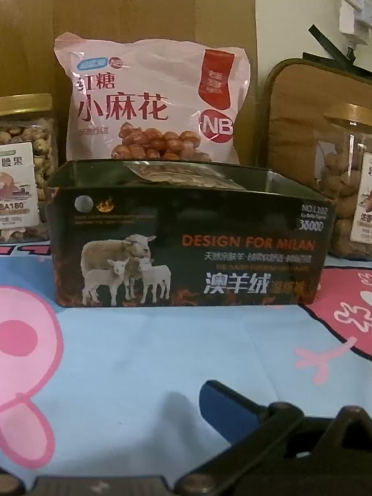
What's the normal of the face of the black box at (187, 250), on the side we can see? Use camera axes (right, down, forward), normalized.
x=0.20, y=0.37, z=-0.91
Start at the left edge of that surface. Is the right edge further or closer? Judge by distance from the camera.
further
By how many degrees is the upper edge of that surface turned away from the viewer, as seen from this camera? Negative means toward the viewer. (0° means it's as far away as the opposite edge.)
-23
